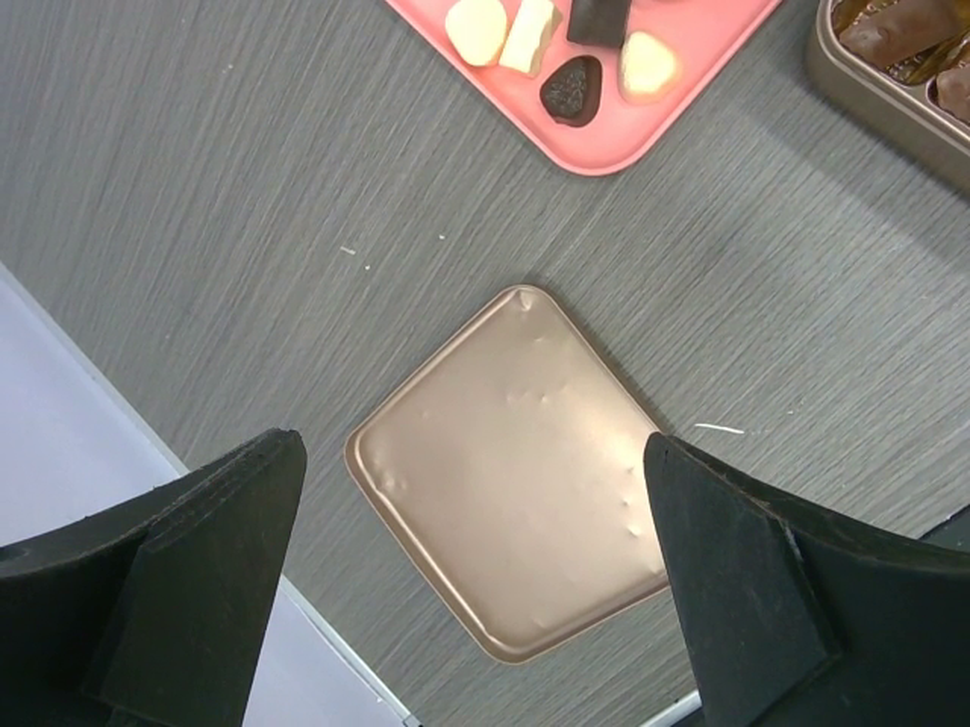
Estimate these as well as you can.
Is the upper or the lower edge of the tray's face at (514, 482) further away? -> the lower edge
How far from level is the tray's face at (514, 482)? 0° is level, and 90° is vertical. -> 0°
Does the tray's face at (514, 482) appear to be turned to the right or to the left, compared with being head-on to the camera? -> left
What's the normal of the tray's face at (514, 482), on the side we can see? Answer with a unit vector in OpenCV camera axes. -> [-0.40, 0.20, -0.89]
